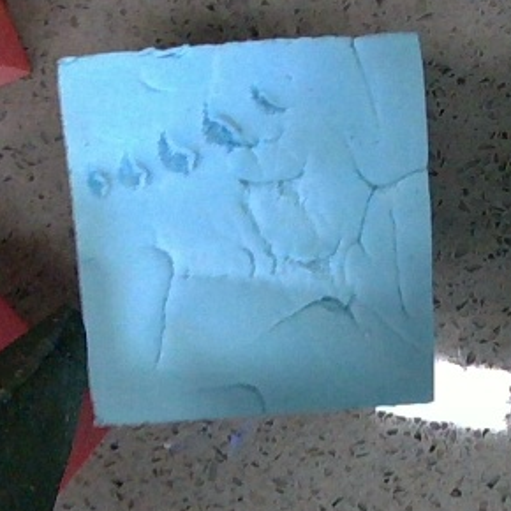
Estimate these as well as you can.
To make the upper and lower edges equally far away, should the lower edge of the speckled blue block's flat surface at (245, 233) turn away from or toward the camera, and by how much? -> turn it 4 deg toward the camera
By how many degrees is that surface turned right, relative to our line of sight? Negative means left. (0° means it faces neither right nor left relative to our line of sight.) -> -5
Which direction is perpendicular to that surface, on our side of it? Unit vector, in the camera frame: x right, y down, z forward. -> (-0.07, 0.11, -0.99)
